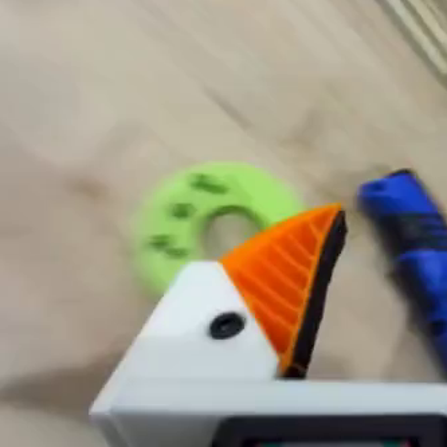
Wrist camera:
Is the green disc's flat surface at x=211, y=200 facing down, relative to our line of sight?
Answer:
nope
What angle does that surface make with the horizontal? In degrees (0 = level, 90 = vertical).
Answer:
2°
